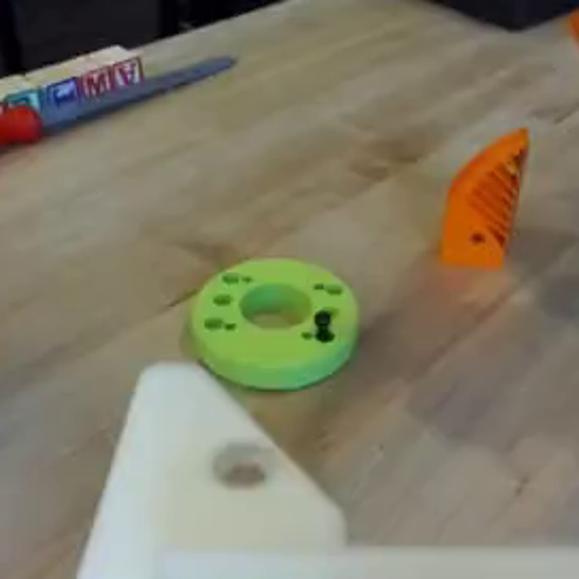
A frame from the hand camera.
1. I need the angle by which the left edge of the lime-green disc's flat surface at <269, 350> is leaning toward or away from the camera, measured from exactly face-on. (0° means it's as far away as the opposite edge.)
Away by 1 degree.
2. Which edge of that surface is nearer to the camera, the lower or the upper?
Lower.
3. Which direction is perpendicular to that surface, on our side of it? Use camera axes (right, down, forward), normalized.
[0.00, -0.78, -0.63]
